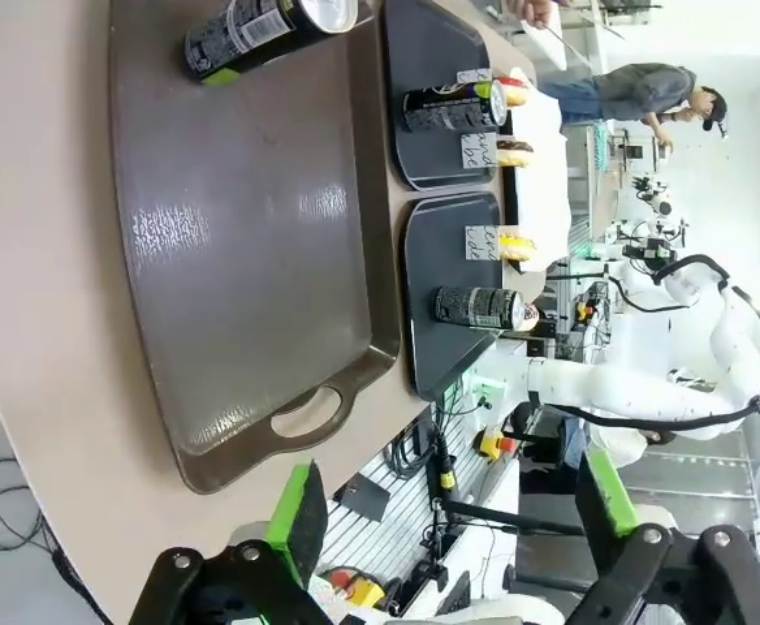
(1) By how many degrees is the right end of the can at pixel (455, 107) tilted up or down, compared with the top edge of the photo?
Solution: 5° up
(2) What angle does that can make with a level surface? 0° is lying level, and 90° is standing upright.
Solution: 85°
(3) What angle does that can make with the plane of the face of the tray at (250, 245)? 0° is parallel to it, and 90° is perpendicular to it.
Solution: 84°
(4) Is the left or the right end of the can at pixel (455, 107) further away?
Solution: the left end
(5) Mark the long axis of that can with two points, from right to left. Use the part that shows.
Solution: (507, 103) and (403, 113)
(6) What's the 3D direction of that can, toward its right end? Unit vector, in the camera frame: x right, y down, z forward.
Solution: [0.79, 0.14, -0.60]
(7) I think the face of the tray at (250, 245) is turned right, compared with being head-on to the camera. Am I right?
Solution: yes
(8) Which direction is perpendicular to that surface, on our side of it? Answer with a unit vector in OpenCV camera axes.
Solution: [0.83, 0.07, -0.55]
